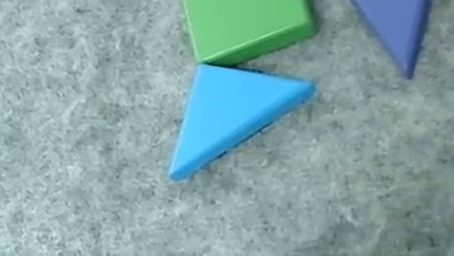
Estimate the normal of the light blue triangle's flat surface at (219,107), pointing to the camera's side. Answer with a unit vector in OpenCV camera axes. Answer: x=-0.34, y=-0.34, z=-0.88
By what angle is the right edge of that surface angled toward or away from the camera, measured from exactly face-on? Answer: toward the camera by 22°
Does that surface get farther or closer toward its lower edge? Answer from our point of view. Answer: closer
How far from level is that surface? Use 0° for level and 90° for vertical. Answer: 3°
